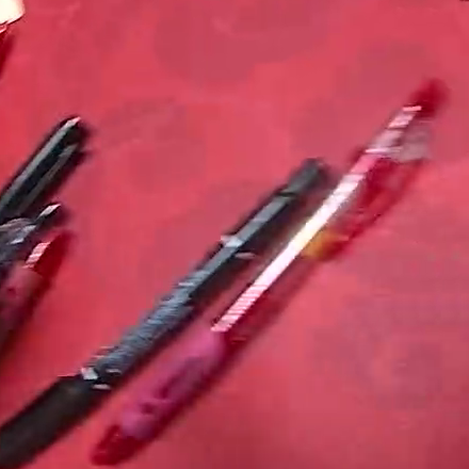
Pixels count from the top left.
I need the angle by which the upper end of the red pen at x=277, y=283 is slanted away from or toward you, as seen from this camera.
toward me by 4°
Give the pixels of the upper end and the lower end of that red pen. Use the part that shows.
x=447, y=89 and x=94, y=463
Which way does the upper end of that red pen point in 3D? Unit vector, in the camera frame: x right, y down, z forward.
x=0.68, y=-0.73, z=-0.06
